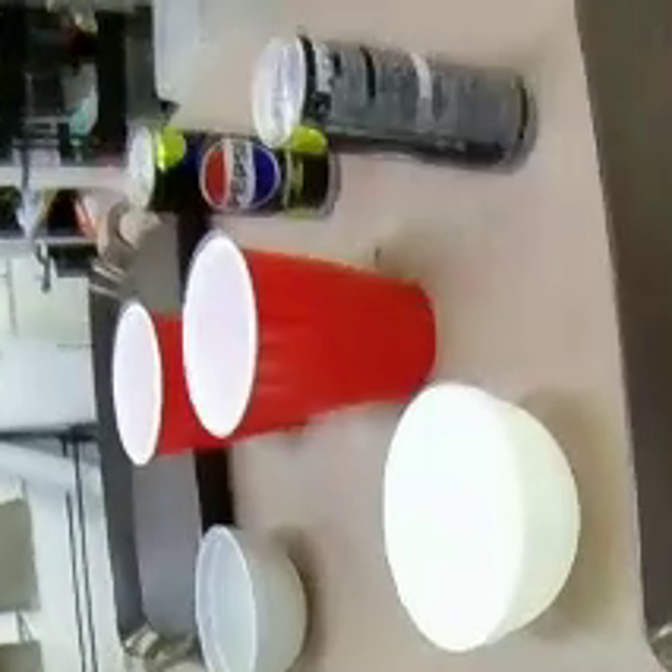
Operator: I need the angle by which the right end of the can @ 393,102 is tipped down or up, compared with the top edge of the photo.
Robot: down by 10 deg
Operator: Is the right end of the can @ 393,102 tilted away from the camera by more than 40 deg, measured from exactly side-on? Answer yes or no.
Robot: no
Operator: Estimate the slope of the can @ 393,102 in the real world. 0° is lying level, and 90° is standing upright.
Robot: 86 deg
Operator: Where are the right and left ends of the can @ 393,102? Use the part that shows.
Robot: 531,130 and 255,80
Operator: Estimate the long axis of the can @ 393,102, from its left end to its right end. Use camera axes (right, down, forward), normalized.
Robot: (0.90, 0.06, 0.44)
